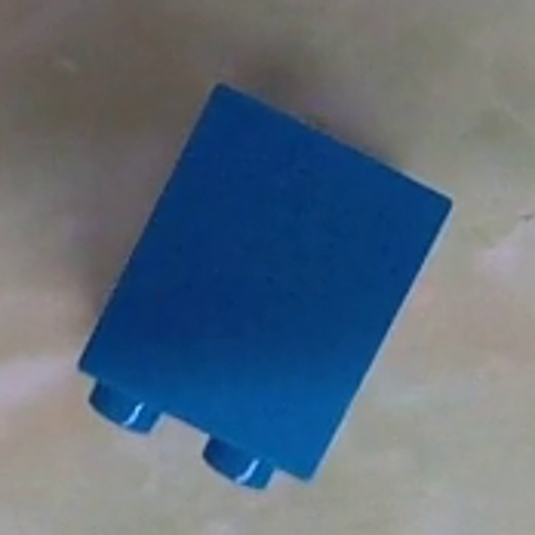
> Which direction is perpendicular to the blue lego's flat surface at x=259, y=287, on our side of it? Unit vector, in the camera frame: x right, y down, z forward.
[0.05, 0.11, -0.99]
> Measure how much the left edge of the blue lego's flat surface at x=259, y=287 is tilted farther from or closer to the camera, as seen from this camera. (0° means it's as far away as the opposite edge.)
3° closer to the camera
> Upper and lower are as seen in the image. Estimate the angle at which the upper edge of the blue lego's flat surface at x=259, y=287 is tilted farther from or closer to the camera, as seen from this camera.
7° closer to the camera
